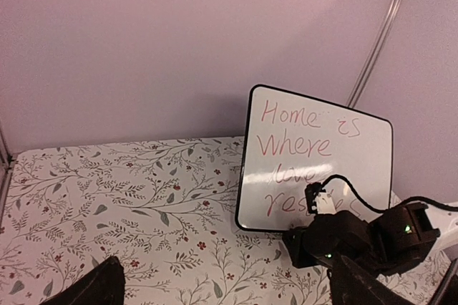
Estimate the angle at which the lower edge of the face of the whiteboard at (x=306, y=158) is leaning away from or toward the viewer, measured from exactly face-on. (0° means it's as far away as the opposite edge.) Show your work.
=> Normal (right, down, forward): (0.20, -0.10, -0.97)
Result: 5 degrees toward
